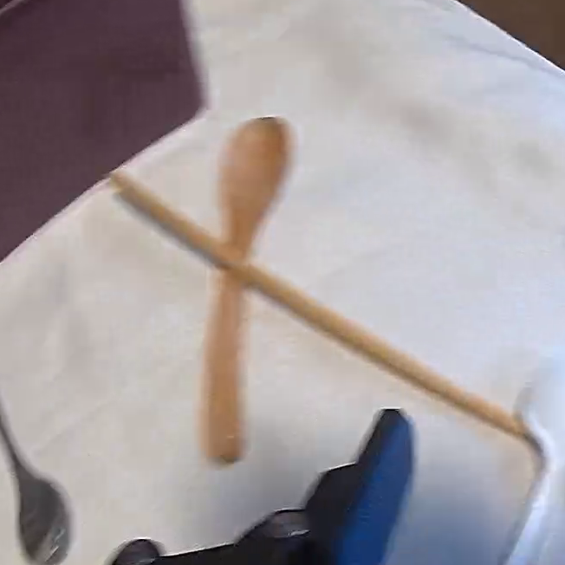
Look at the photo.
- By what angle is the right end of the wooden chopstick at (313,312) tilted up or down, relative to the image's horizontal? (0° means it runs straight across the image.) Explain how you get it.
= Ends: right (530,433); left (110,175)
Result: down by 32°
